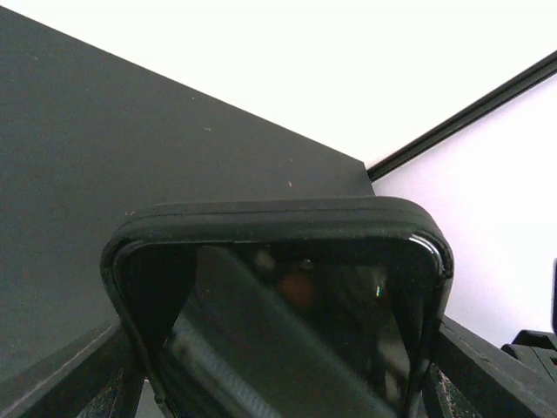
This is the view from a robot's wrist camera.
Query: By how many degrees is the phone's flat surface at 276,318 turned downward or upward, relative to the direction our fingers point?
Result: downward by 1 deg
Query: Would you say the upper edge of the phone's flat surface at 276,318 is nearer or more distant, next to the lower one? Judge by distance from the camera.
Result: nearer
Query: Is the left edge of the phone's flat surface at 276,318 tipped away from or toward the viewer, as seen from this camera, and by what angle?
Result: away from the viewer by 4 deg
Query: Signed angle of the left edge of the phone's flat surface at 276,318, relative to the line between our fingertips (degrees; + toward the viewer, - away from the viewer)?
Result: -1
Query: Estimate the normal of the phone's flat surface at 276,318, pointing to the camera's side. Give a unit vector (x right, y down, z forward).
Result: [-0.04, 0.44, -0.90]
